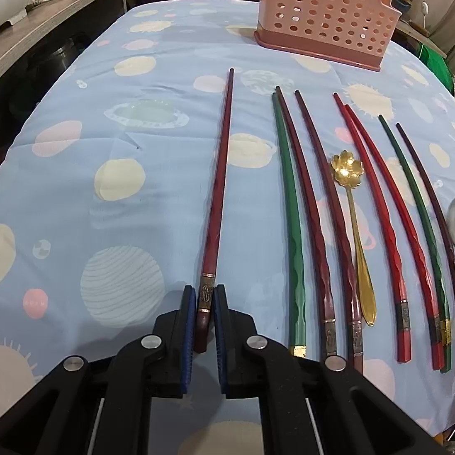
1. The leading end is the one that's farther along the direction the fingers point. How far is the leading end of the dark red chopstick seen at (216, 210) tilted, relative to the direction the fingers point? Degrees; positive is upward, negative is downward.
49
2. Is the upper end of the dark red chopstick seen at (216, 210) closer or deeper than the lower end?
deeper
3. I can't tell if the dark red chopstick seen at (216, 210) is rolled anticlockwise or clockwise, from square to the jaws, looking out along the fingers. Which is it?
clockwise
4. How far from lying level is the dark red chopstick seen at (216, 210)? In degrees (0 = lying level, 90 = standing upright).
0 degrees
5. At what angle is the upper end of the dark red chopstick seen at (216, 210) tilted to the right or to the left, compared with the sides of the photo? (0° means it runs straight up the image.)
to the right by 7 degrees
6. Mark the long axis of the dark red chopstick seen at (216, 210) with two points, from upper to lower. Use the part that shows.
(231, 68) and (198, 352)
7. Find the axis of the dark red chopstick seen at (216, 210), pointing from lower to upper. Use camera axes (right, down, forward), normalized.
[0.08, -0.90, 0.43]
